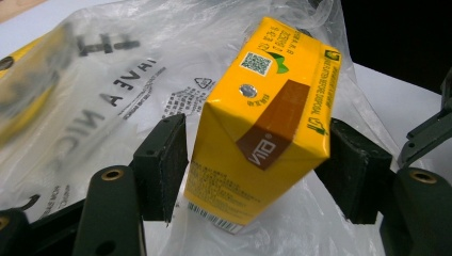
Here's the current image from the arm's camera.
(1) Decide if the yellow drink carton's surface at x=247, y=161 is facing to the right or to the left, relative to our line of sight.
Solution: To the left
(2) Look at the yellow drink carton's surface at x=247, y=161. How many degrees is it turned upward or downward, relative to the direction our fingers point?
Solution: 28 deg downward
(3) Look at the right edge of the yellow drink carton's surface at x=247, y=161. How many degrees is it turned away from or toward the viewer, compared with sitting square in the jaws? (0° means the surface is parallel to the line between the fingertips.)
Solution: 20 deg toward the viewer
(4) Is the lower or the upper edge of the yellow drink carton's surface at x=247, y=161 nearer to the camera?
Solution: The upper edge
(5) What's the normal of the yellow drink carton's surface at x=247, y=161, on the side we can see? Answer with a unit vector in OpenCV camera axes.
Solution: [-0.35, 0.68, -0.64]
